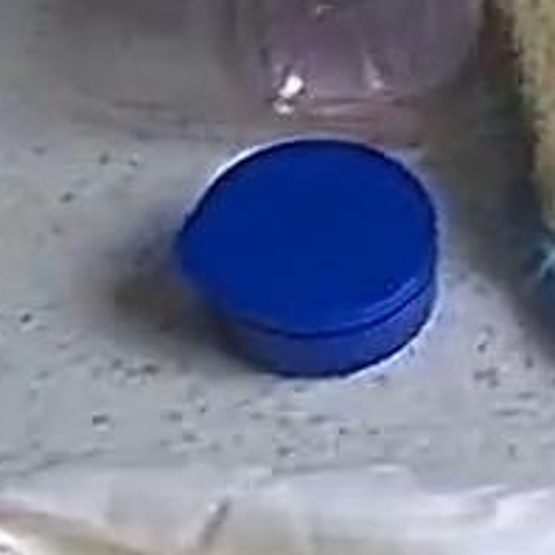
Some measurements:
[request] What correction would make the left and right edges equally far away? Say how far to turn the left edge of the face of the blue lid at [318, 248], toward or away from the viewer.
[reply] turn it toward the viewer by 5 deg
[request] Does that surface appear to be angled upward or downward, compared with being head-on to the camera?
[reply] upward
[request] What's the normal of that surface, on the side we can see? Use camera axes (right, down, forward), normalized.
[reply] [-0.08, -0.61, -0.79]
